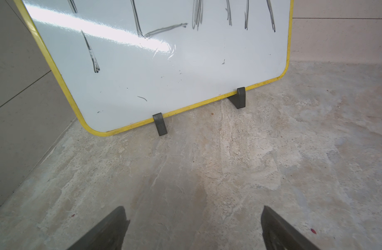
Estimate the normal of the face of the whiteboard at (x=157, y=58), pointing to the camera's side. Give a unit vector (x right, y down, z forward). (0.35, 0.28, -0.89)
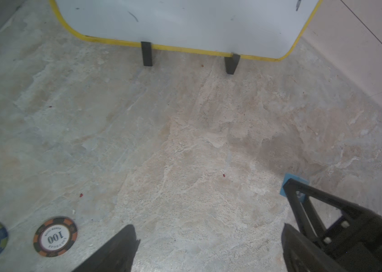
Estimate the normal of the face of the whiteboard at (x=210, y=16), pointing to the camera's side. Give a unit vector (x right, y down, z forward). (0.19, 0.76, -0.62)
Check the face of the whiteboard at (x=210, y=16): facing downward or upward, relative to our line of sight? down
